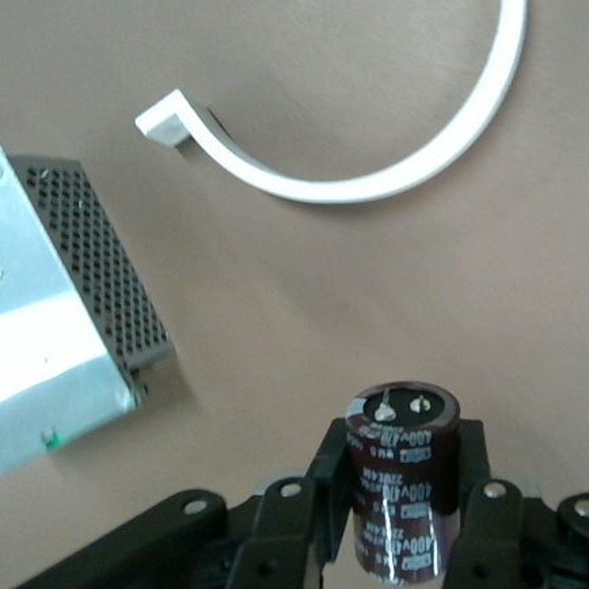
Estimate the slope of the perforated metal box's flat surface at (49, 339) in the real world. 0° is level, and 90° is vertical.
0 degrees

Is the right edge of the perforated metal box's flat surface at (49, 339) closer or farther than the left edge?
closer

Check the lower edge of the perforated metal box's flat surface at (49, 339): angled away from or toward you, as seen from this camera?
away

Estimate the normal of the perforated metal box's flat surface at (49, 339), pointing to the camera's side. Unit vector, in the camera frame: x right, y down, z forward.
x=-0.41, y=0.16, z=-0.90

